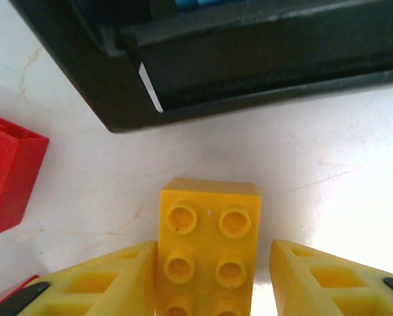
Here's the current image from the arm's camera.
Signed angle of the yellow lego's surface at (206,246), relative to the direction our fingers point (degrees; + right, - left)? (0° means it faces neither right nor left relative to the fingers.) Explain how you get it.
Normal (right, down, forward): x=-0.07, y=0.07, z=-1.00
Fingers: x=0.06, y=-0.43, z=0.90
Result: 0

